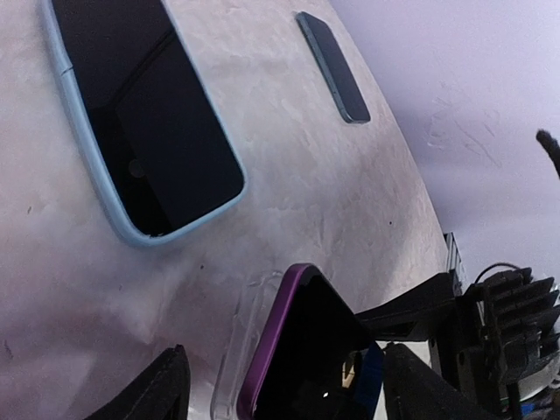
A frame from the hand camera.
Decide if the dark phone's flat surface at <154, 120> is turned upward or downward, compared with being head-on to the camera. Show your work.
Normal (right, down, forward): (0.73, -0.25, -0.64)
Result: Upward.

